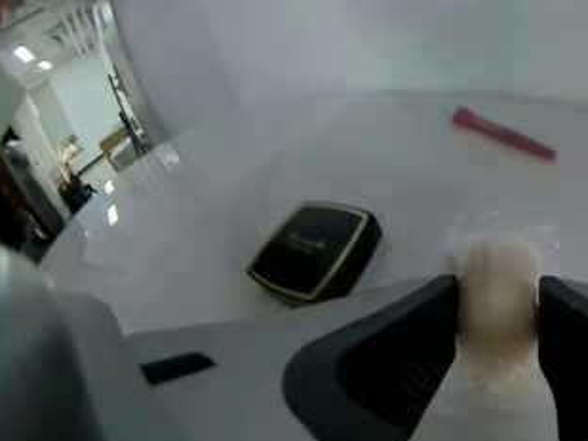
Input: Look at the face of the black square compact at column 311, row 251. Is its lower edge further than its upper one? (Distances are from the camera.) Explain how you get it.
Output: Normal (right, down, forward): [-0.50, -0.66, -0.56]
Result: no
